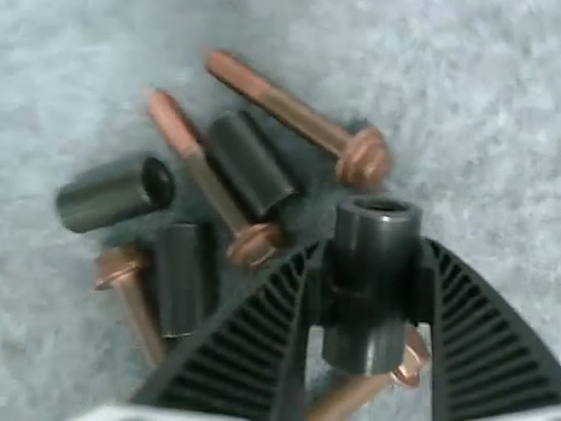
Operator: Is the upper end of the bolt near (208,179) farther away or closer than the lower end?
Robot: Farther away.
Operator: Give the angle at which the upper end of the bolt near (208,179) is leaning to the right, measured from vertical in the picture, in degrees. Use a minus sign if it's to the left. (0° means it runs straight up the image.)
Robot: -33
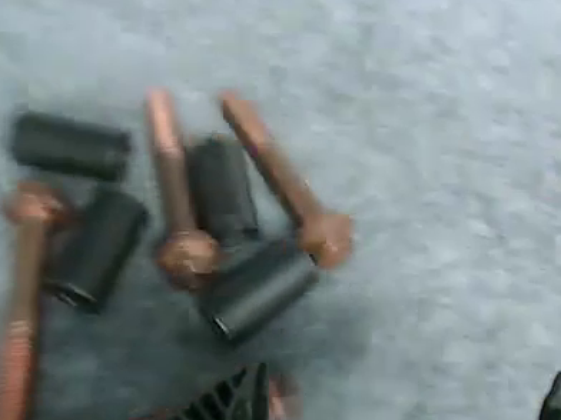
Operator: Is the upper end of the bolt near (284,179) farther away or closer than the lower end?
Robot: Farther away.
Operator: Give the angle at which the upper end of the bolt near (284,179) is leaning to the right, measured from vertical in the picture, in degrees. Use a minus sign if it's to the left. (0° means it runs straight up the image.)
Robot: -35
